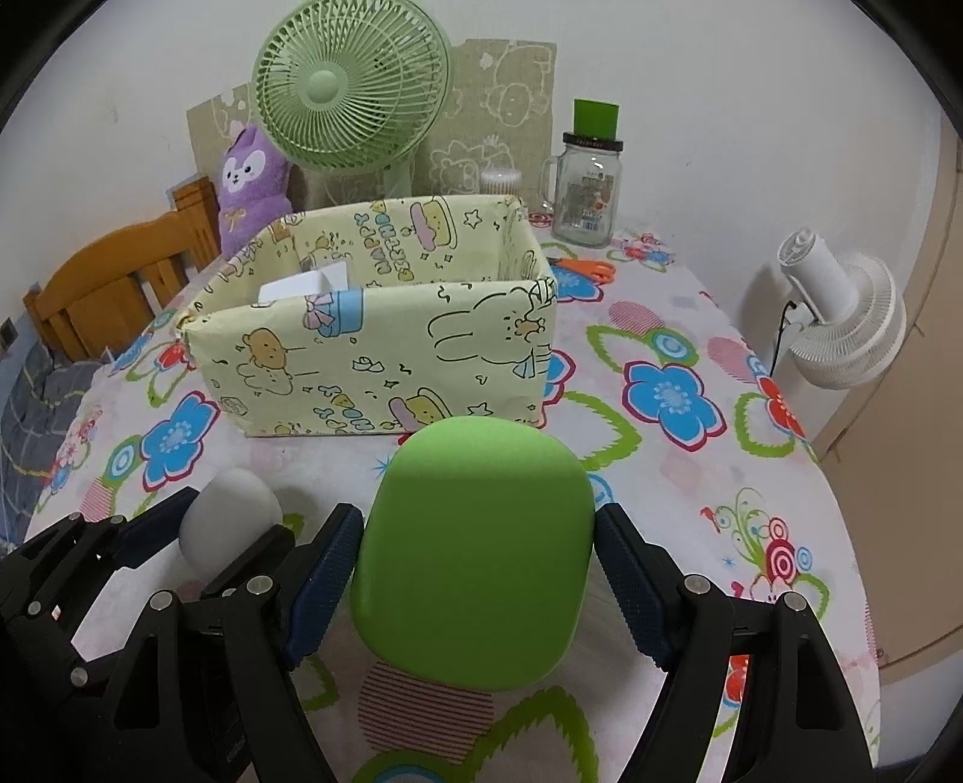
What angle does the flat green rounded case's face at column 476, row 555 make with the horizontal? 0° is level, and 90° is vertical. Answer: 10 deg
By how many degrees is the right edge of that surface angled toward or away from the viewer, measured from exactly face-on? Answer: toward the viewer by 1 deg
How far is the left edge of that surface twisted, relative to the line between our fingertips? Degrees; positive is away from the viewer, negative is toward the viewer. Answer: 1
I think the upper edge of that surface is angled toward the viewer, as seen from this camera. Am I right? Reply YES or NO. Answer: NO
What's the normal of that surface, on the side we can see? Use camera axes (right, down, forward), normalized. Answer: x=-0.01, y=-0.58, z=-0.82
